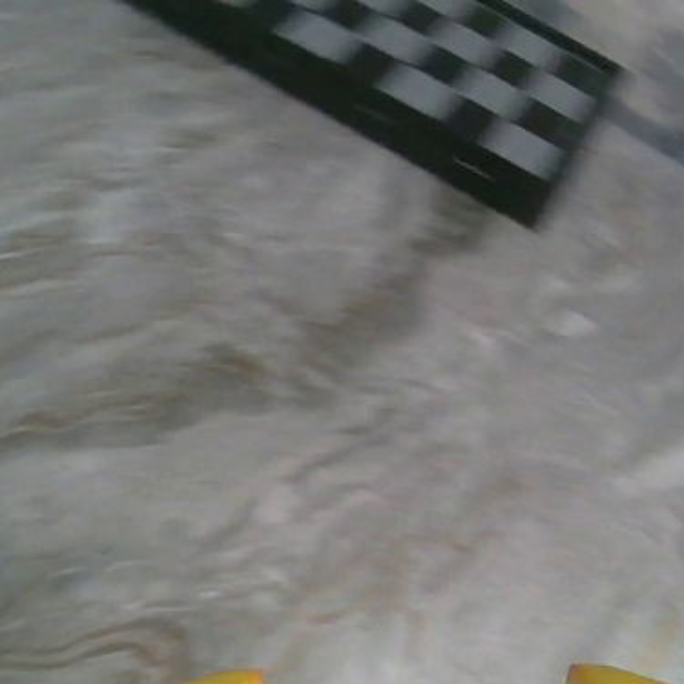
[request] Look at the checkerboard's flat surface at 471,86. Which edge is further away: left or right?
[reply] the right edge
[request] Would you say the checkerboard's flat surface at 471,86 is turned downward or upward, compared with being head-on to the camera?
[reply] upward
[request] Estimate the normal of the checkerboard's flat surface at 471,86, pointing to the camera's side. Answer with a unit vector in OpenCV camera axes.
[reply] (0.19, -0.57, -0.80)
